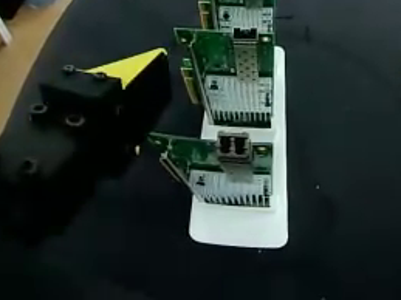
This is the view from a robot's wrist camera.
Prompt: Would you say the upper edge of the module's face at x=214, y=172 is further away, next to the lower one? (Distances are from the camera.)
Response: no

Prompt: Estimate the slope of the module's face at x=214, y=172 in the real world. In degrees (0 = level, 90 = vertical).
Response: 84 degrees

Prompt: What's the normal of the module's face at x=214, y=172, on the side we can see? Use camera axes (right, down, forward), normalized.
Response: [-0.10, 0.89, -0.45]

